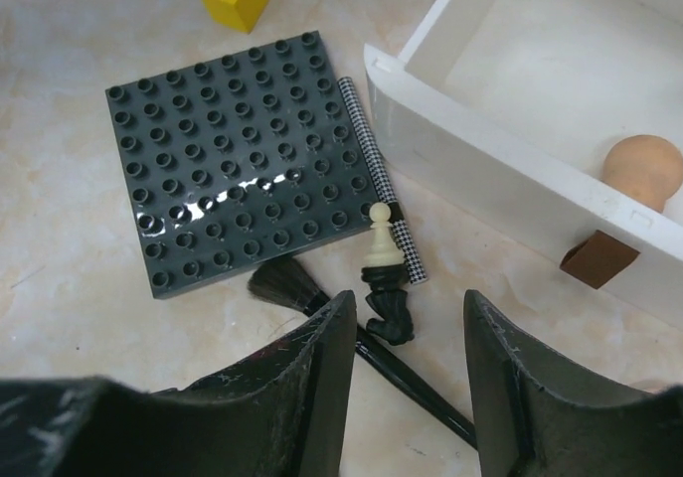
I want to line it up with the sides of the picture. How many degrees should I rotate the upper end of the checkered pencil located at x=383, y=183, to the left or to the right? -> Turn it to the right by 21°
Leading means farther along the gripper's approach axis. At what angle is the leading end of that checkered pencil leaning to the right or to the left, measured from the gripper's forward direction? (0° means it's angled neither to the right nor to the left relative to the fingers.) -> To the left by 24°
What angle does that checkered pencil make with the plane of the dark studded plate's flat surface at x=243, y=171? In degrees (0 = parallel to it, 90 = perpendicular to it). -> 0°
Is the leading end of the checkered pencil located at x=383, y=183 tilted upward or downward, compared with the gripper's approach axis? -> Upward
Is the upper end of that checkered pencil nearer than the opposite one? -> No
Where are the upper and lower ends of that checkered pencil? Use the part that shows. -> x=342, y=78 and x=421, y=282
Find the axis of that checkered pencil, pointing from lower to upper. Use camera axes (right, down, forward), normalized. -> x=-0.32, y=-0.91, z=0.27
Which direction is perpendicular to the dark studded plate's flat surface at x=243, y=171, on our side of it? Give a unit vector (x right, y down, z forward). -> x=-0.12, y=-0.25, z=-0.96
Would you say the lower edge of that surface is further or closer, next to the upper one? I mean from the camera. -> Closer
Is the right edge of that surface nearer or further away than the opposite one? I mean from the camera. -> Nearer
